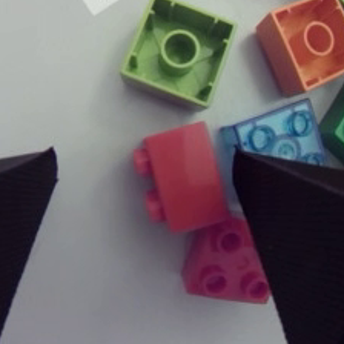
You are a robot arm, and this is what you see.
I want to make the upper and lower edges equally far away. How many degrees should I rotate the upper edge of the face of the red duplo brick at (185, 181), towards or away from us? Turn it away from us by 7 degrees
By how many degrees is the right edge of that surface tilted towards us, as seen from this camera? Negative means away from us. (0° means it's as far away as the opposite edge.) -6
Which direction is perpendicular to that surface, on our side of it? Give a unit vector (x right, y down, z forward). x=0.07, y=0.10, z=-0.99
